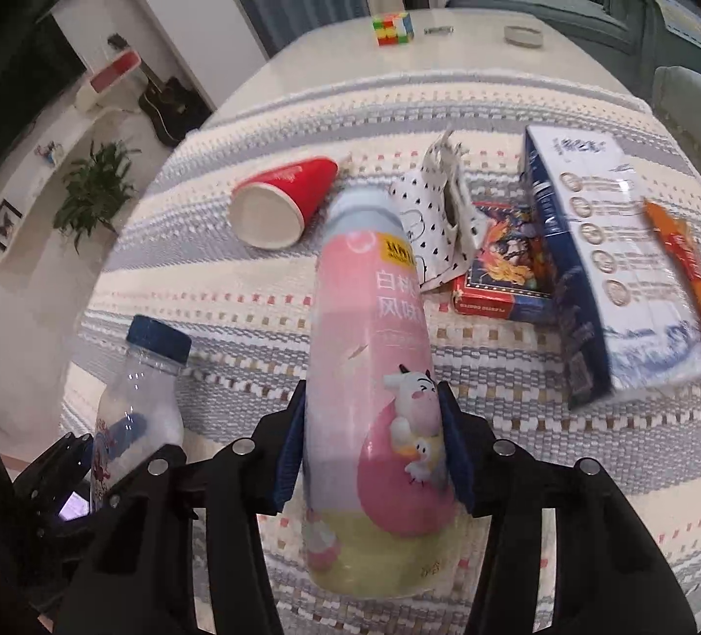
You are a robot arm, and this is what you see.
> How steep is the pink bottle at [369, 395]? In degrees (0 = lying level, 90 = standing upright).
6 degrees
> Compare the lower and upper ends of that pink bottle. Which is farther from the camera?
Upper
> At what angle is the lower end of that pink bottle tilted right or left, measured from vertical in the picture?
2 degrees right
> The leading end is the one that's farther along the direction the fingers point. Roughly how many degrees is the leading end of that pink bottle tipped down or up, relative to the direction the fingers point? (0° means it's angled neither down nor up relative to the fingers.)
45 degrees up
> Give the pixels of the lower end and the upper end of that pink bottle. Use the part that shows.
[376, 597] and [365, 187]
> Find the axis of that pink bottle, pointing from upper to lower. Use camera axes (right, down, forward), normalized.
[-0.01, 0.86, -0.50]
